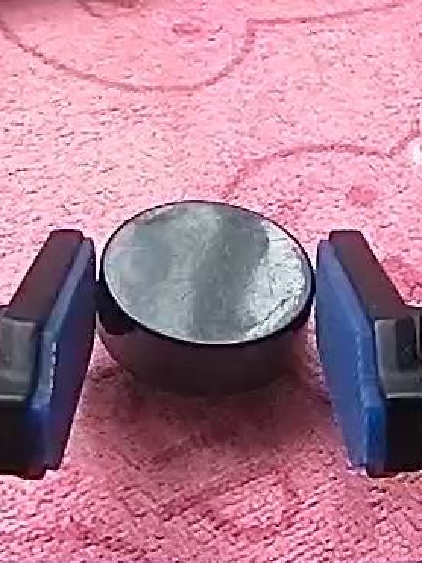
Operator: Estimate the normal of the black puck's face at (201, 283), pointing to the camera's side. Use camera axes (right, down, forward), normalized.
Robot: (0.07, -0.50, -0.86)
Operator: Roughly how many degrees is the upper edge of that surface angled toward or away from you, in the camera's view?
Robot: Away from me by 30°.
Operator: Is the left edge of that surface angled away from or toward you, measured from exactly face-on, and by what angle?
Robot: Toward me by 4°.
